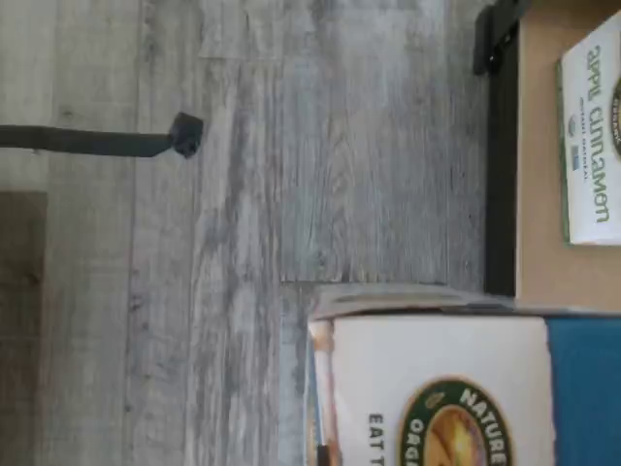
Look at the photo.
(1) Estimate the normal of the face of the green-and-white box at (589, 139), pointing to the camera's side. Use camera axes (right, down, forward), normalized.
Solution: (-1.00, 0.02, -0.03)
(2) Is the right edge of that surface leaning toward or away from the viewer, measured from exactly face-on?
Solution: toward the viewer
